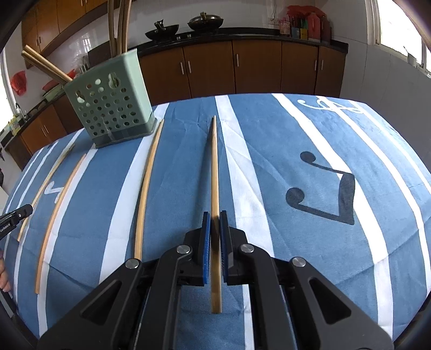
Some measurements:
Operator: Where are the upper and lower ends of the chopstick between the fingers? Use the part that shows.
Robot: 214,115 and 216,313
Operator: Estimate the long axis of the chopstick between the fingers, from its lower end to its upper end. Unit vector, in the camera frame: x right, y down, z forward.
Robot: x=-0.01, y=-0.70, z=0.72
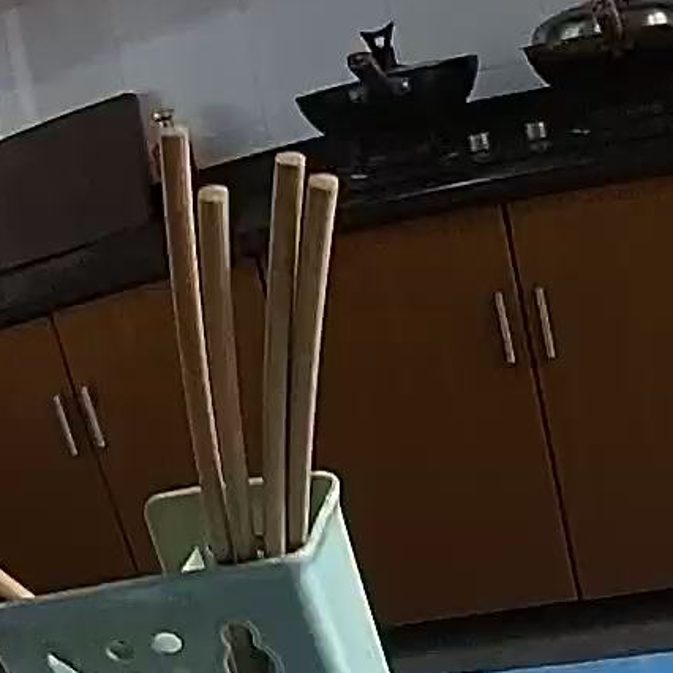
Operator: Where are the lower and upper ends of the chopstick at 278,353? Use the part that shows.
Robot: 276,555 and 289,152
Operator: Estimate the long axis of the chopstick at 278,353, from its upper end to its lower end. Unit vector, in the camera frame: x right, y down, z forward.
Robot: x=-0.06, y=0.83, z=0.55
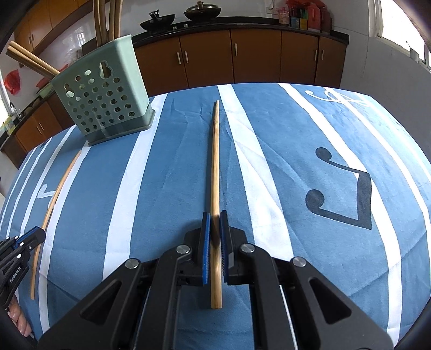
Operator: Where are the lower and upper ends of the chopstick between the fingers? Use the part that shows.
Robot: 215,308 and 215,100
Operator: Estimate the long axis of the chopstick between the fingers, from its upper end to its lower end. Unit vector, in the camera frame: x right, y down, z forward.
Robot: x=0.00, y=0.77, z=-0.64
